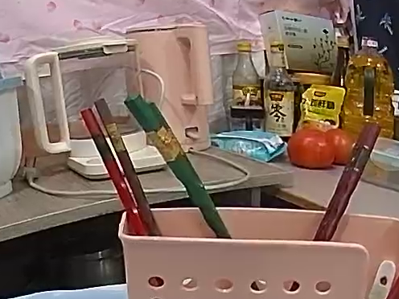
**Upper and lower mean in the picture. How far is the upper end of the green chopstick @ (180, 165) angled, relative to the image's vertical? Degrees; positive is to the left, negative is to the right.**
32

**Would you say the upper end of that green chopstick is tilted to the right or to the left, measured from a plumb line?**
To the left

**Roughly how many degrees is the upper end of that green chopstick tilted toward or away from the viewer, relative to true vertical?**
Toward the viewer by 18°

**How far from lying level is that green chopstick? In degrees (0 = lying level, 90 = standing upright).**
59°

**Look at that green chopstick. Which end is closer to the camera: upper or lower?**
The upper end

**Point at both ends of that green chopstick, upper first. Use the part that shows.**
(133, 94) and (225, 239)

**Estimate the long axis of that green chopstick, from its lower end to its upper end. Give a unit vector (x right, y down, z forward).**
[-0.43, -0.79, -0.44]

